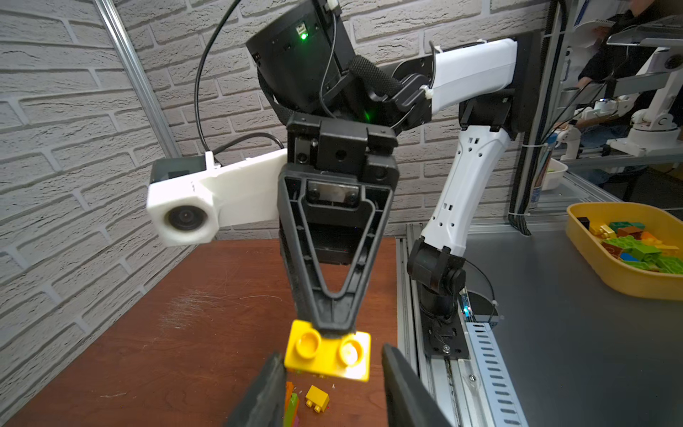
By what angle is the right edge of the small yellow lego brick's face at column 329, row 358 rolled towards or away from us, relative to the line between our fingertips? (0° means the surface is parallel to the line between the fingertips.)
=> Away from us by 1°.
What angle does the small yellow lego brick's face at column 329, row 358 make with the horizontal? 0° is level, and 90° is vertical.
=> 34°.
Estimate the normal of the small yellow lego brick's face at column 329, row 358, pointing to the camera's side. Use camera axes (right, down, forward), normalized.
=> x=0.03, y=-0.48, z=-0.88
